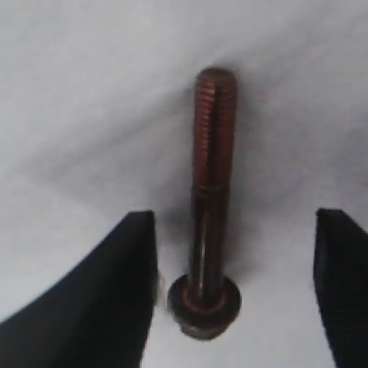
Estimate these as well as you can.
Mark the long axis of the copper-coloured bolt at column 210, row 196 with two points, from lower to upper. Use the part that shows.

column 200, row 340 and column 219, row 68

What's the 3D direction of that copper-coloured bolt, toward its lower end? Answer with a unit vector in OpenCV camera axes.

x=-0.02, y=0.80, z=0.59

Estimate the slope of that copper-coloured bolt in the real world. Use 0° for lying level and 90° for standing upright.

3°.

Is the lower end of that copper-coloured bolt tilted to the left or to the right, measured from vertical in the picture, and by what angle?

4° left.

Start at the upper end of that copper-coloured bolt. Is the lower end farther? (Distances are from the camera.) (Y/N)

Y

